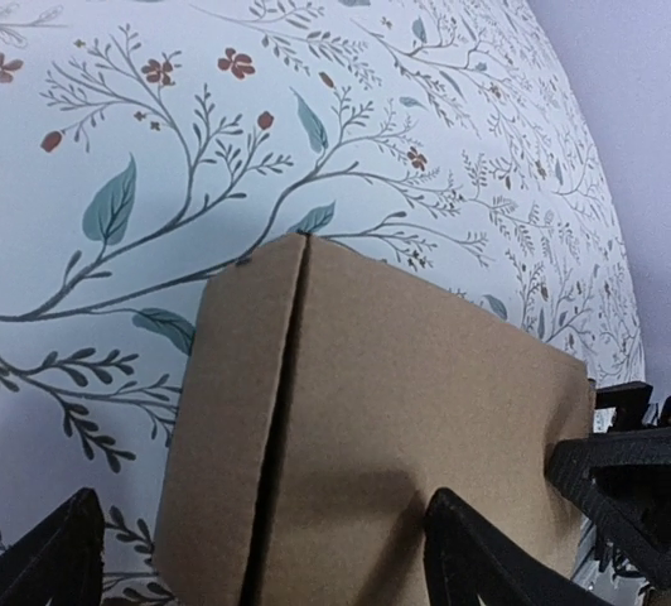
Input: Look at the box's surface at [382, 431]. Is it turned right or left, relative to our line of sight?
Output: right
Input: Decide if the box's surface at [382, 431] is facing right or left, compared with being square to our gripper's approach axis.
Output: right
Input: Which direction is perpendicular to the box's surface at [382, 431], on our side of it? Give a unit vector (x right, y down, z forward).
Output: (0.59, -0.18, -0.79)
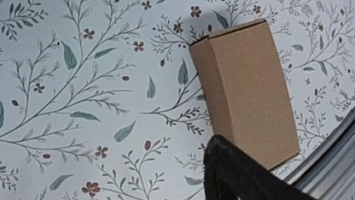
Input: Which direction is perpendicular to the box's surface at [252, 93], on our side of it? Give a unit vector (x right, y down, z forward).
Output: (0.34, -0.02, -0.94)
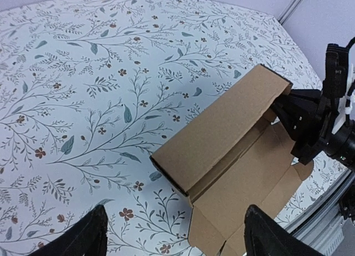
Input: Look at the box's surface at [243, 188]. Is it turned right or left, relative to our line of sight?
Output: right
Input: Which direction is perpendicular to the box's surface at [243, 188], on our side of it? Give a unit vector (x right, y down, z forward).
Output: (0.27, -0.08, -0.96)
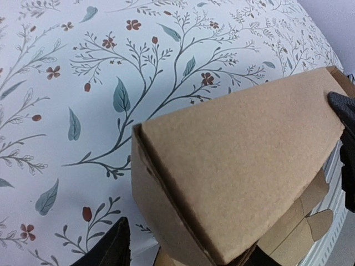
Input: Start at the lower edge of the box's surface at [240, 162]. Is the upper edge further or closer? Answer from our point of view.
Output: further
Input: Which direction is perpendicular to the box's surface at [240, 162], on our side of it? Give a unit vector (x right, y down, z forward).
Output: (0.22, -0.49, -0.84)
